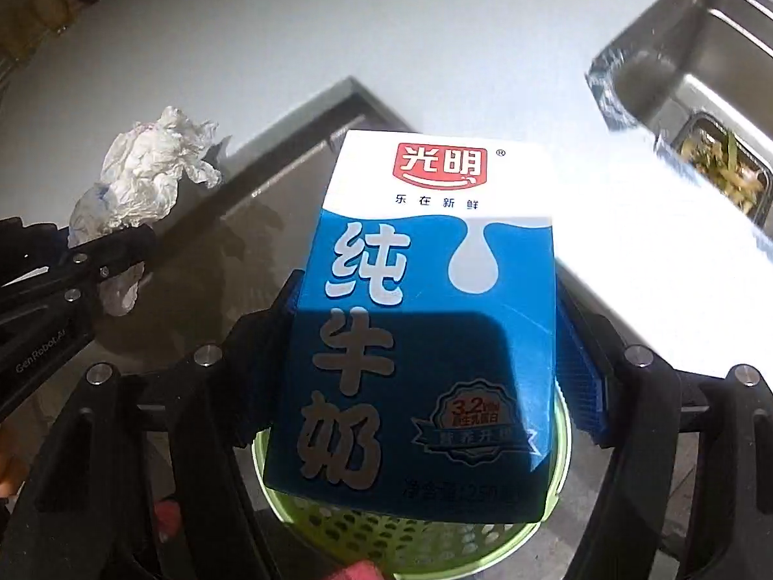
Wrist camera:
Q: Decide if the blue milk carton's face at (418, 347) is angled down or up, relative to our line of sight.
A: up
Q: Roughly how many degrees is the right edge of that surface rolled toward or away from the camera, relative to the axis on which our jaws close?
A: 0°
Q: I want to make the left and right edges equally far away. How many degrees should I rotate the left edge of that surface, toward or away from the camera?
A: 0°
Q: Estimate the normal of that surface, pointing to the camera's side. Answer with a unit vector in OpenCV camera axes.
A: x=-0.07, y=-0.38, z=-0.92
